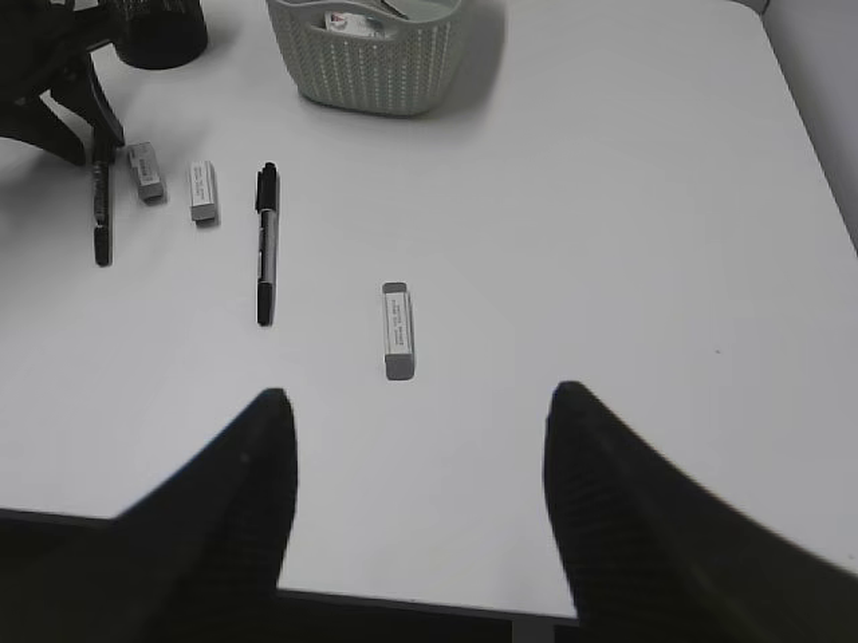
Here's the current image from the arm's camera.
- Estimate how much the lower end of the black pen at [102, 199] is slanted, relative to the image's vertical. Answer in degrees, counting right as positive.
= 1
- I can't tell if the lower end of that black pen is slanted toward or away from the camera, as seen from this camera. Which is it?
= toward
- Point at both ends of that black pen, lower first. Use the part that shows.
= [102, 265] and [101, 131]
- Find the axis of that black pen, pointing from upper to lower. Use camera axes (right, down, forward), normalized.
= (0.28, 0.80, -0.53)
